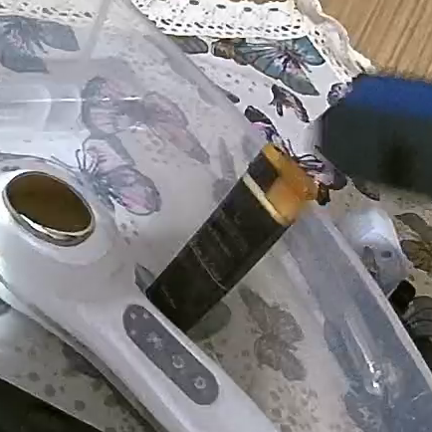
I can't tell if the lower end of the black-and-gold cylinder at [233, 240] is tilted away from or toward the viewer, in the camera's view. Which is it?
away from the viewer
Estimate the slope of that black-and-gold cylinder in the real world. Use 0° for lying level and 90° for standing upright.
81°
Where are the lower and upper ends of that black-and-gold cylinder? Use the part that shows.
[165, 316] and [297, 160]
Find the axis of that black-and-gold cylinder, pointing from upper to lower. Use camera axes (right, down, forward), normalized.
x=-0.58, y=0.69, z=0.43
